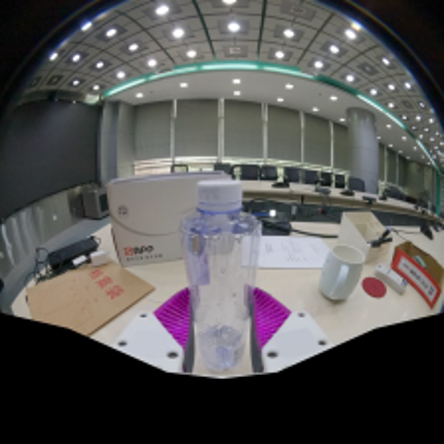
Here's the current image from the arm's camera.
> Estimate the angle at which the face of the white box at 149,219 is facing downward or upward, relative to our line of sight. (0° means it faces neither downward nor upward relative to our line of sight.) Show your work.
Normal (right, down, forward): (0.35, 0.29, -0.89)
Result: Down by 16°
